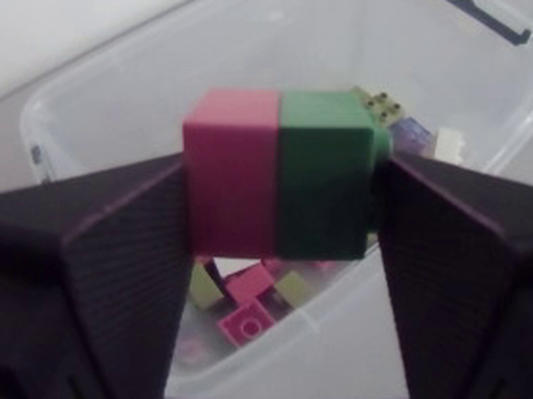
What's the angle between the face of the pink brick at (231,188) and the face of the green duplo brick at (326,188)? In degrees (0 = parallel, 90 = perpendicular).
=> 2°
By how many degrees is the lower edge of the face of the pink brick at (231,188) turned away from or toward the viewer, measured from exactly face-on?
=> Away by 25°
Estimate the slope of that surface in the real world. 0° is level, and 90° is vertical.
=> 52°
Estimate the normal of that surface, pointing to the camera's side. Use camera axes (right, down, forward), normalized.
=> x=-0.05, y=0.44, z=-0.89
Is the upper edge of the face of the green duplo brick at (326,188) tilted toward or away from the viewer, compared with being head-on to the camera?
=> Toward
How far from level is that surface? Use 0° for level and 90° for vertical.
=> 52°
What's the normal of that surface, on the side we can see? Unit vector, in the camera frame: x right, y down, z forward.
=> x=-0.08, y=0.45, z=-0.89
